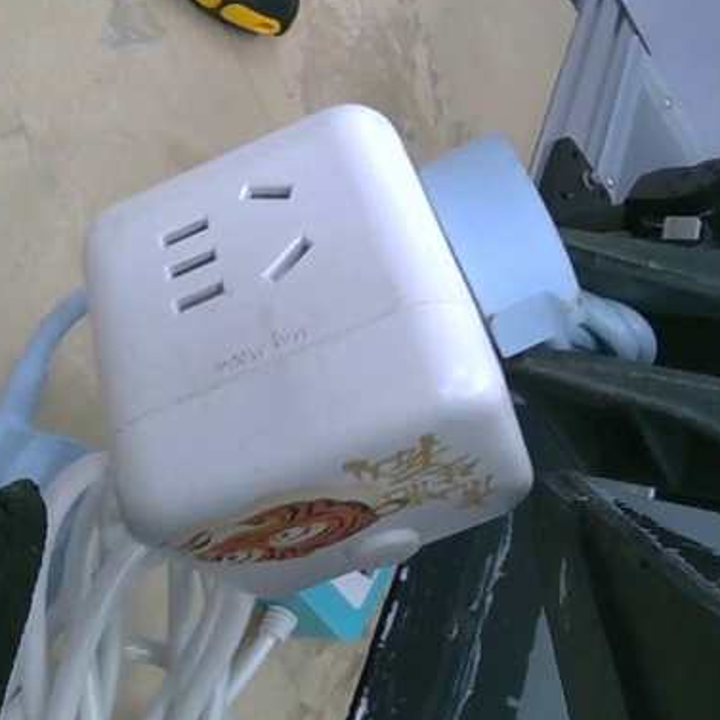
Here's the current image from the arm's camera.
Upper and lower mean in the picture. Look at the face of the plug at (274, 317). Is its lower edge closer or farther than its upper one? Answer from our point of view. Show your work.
Normal (right, down, forward): x=-0.19, y=-0.32, z=-0.93
Result: Closer

